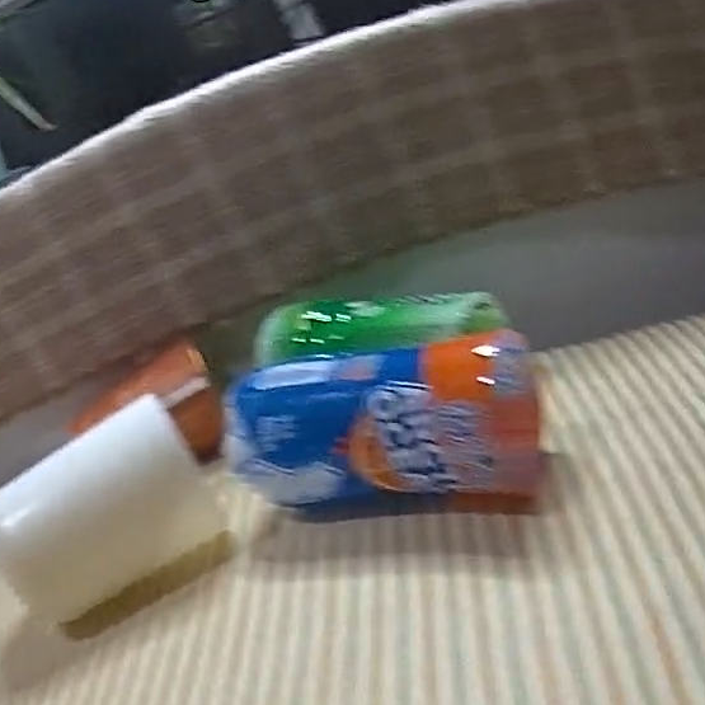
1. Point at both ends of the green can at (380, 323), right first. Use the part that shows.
(508, 315) and (252, 338)
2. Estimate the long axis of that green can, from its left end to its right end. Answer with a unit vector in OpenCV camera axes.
(0.86, -0.08, -0.51)
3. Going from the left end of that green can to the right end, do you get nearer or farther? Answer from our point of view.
nearer
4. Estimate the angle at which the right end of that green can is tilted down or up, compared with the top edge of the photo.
up by 5 degrees
